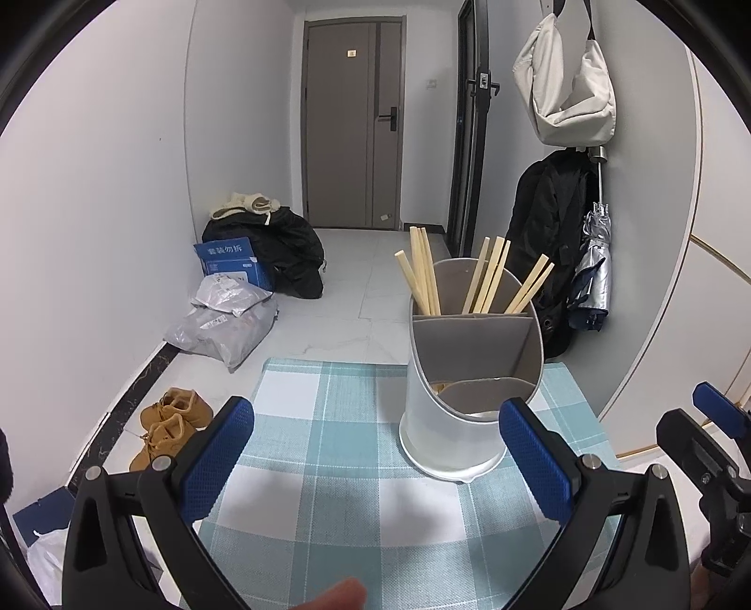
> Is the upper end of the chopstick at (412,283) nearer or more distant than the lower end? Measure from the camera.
nearer
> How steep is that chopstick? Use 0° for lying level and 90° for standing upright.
63°
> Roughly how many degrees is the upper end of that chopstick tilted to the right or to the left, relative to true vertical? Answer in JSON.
{"direction": "left", "degrees": 24}
